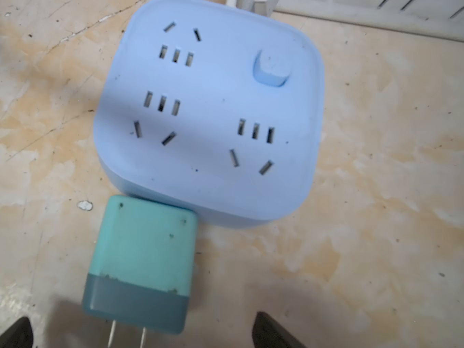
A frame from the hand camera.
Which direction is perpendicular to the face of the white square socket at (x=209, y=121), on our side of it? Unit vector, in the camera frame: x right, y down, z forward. [0.36, -0.31, -0.88]
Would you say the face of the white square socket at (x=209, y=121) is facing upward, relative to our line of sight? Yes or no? yes
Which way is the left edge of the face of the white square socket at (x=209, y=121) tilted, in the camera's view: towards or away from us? towards us
